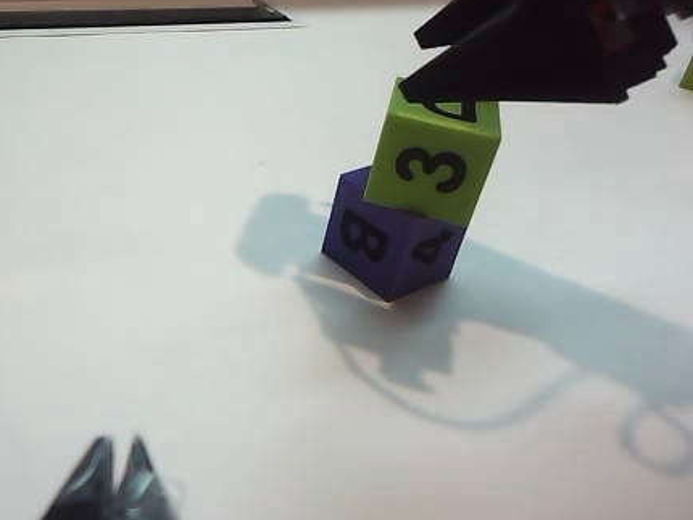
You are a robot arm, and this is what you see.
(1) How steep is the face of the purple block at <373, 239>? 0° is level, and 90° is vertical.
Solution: 90 degrees
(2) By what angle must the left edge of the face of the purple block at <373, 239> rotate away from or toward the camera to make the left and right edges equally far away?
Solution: Turn it 43 degrees toward the camera
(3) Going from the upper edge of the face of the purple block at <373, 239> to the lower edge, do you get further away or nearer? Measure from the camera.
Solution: Further away
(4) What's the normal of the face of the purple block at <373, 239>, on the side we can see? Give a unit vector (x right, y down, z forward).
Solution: (-0.68, 0.29, -0.67)
